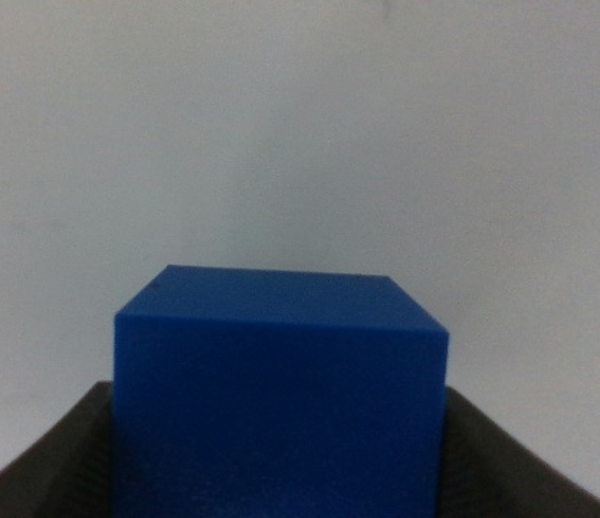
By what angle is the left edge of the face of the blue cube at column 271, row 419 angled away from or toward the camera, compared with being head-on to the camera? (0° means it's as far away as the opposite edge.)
3° toward
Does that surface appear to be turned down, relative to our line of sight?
yep
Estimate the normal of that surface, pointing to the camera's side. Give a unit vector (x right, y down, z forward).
x=0.09, y=0.11, z=-0.99
